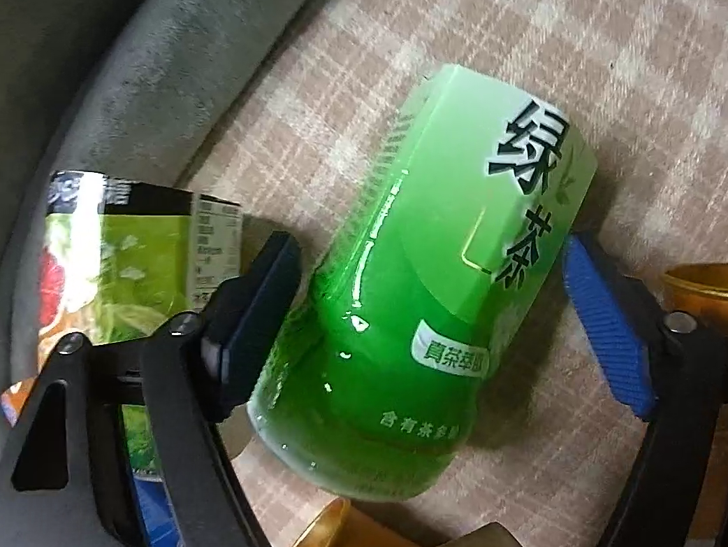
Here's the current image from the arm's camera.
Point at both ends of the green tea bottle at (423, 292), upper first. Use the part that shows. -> (524, 90) and (311, 483)
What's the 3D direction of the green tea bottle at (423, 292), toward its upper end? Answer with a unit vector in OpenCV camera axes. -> [0.47, -0.87, -0.11]
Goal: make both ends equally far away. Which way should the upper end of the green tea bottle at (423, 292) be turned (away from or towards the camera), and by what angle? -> turn it away from the camera by 7°
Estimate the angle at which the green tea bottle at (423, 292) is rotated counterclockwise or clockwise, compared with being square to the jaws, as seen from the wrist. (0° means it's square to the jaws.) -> clockwise by 32°
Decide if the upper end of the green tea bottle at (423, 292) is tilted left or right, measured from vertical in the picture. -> right
